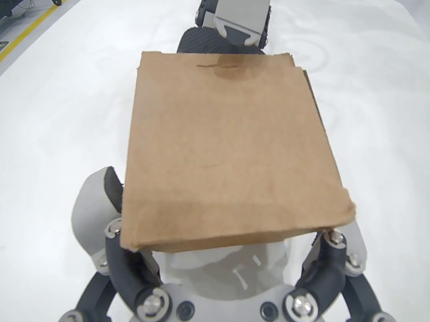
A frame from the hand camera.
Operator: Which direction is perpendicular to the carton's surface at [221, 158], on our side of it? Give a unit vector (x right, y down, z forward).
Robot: x=0.01, y=-0.47, z=-0.88
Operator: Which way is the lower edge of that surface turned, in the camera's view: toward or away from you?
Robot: Toward.
